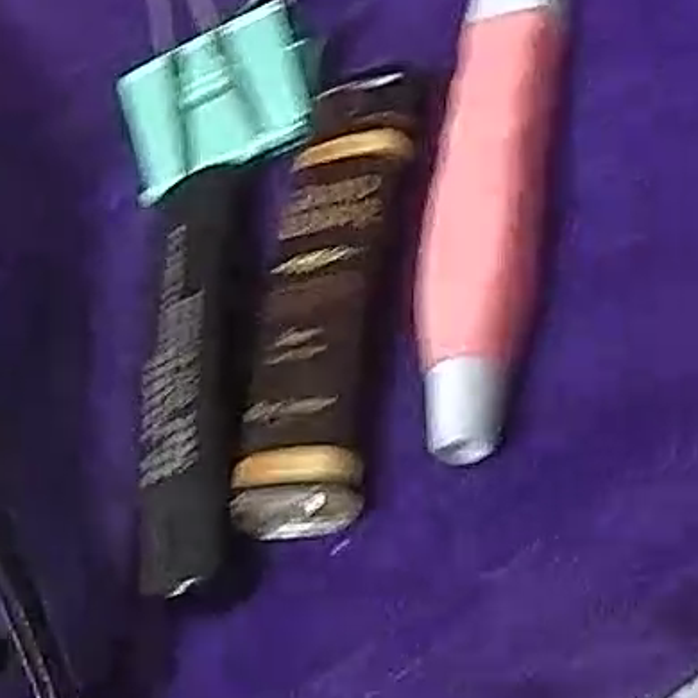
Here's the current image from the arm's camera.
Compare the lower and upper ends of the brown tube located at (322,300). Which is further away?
upper
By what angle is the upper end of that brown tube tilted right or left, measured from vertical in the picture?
10° right
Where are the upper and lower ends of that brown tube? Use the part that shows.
(379,62) and (290,543)
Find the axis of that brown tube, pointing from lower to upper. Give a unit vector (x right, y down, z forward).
[0.16, -0.89, 0.43]
